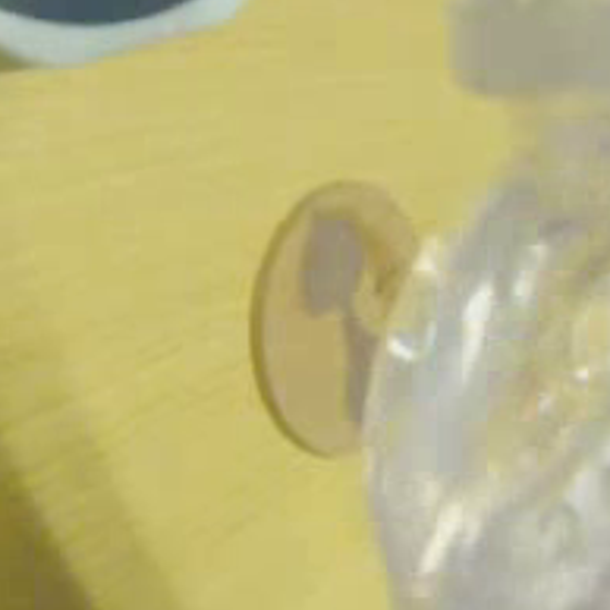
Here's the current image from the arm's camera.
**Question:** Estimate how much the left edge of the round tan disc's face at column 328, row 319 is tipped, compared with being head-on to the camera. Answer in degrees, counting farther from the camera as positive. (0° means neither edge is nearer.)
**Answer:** -60

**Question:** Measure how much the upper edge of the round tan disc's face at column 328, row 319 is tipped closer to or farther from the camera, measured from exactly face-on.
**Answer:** 6 degrees closer to the camera.

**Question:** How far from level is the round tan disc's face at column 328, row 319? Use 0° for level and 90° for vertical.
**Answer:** 1 degree.

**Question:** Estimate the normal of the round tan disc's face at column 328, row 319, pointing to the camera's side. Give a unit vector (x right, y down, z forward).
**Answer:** x=0.85, y=0.05, z=-0.52

